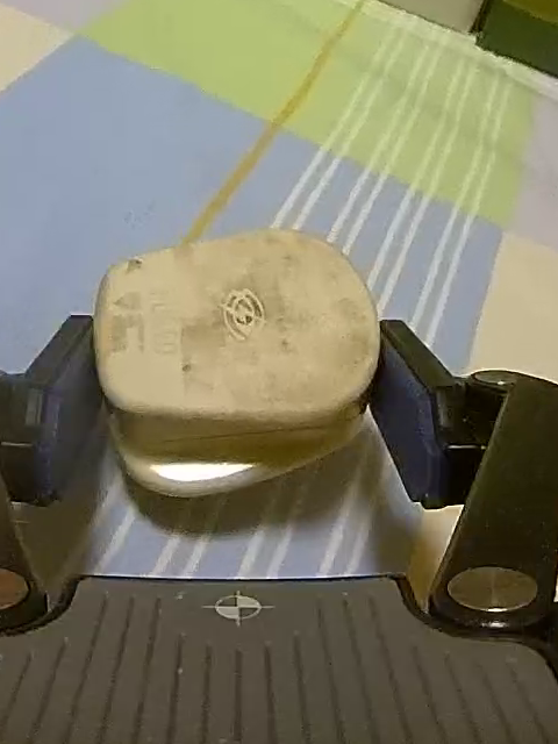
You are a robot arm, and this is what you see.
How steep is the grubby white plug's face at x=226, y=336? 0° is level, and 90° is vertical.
17°.
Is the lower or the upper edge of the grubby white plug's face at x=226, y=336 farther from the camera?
The upper edge.
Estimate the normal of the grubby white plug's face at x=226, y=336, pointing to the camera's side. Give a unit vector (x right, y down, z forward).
(0.01, -0.50, -0.87)
